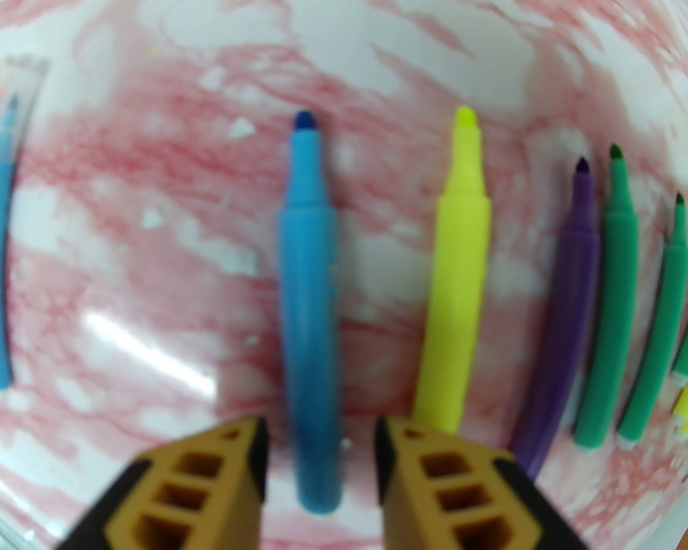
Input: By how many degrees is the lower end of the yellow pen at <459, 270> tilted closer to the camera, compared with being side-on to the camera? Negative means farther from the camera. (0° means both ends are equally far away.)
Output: -2
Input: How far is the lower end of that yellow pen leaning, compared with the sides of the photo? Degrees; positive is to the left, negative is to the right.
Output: 6
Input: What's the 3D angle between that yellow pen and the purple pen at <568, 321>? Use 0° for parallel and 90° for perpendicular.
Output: 3 degrees
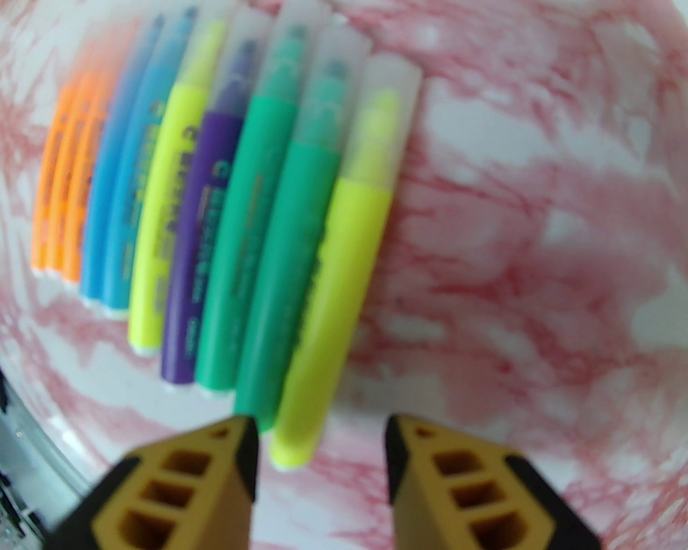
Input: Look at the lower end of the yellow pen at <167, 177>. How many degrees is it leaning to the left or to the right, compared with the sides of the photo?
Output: 13 degrees left
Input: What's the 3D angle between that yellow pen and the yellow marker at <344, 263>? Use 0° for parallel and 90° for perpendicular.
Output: 1 degree
